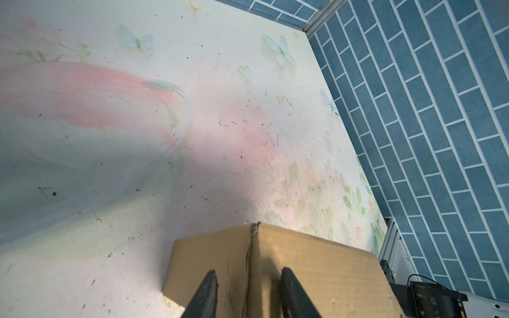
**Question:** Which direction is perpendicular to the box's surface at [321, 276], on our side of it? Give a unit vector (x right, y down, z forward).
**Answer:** (0.66, -0.46, -0.59)

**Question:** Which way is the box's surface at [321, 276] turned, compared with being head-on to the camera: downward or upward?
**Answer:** Upward.

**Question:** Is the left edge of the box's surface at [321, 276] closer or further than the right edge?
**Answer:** Closer.

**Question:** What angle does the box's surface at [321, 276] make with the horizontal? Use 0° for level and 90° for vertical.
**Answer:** 11°.

